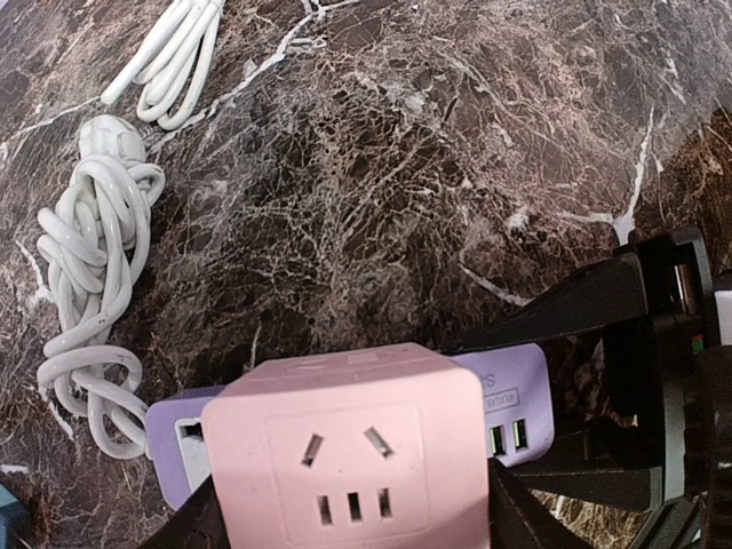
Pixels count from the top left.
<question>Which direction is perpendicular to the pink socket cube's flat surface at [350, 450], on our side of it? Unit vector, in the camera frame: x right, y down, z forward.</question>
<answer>[0.06, -0.16, -0.99]</answer>
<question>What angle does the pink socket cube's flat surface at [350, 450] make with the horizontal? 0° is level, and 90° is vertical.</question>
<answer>3 degrees</answer>
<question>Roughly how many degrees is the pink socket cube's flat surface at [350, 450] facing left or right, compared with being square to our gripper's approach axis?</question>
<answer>4 degrees right</answer>
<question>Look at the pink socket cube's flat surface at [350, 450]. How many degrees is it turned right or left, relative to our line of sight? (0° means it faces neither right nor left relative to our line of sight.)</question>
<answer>1 degree right</answer>
